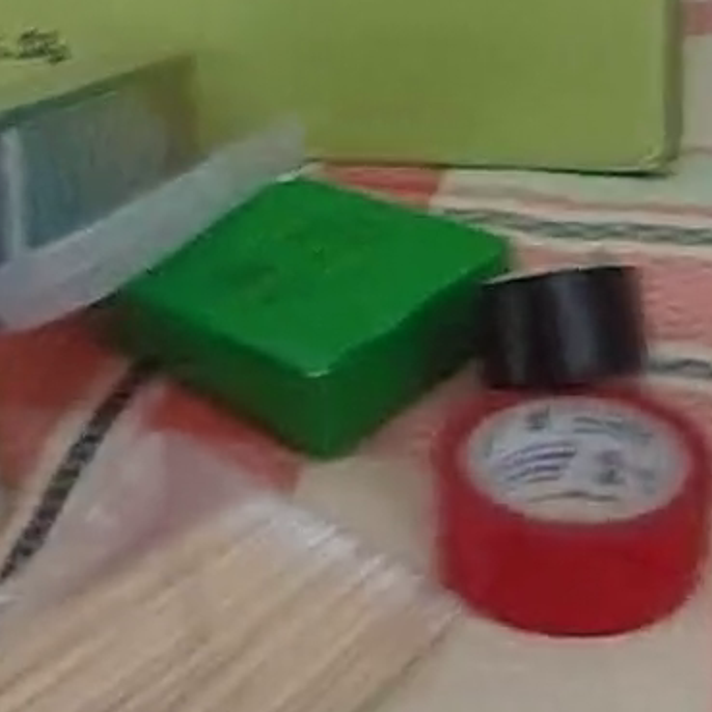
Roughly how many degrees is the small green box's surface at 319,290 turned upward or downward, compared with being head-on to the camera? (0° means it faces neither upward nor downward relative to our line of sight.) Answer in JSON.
{"direction": "up", "degrees": 58}
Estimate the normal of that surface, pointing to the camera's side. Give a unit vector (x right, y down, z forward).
x=-0.07, y=-0.82, z=-0.57
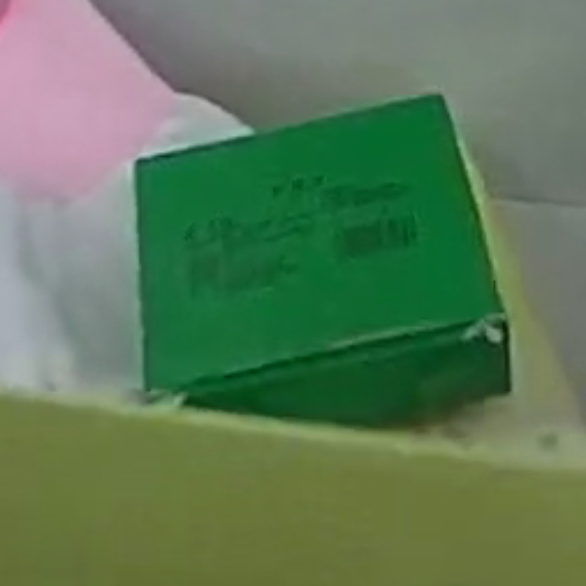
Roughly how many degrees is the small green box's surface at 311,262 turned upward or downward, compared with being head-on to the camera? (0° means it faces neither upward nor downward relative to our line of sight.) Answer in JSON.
{"direction": "up", "degrees": 42}
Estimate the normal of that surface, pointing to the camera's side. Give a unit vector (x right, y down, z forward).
x=-0.21, y=-0.64, z=-0.74
